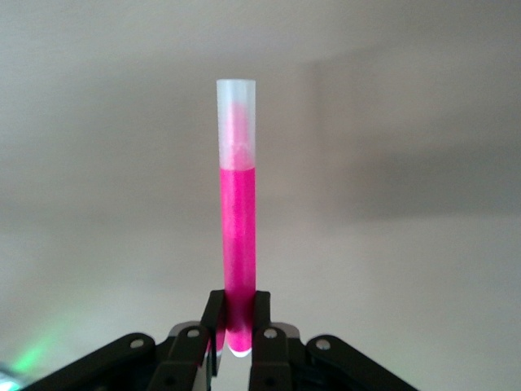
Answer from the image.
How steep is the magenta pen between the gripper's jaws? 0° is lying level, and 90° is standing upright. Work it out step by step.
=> Ends: upper (235, 80); lower (241, 356)
Axis, lower to upper (right, down, forward): (-0.01, -0.98, -0.22)
Up: (-0.26, 0.56, -0.79)
Result: 22 deg
